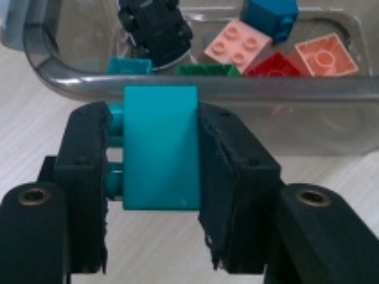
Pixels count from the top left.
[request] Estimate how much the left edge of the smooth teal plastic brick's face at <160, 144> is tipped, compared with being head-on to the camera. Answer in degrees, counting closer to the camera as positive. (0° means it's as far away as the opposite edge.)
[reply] 5
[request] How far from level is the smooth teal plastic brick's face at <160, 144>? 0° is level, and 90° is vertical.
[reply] 6 degrees
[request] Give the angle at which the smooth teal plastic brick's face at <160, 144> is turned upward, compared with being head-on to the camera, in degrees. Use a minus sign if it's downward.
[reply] 18
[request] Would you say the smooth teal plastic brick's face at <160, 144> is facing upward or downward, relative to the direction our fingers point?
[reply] Upward
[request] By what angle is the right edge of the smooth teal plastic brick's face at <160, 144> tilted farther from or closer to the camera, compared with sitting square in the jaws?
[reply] 1 degree closer to the camera
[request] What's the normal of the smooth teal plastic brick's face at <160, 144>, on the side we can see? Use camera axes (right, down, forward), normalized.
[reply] (0.16, -0.31, -0.94)
